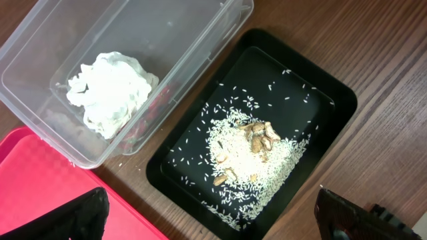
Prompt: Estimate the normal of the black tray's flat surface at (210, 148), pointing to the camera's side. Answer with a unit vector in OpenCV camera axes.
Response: x=-0.06, y=-0.06, z=-1.00

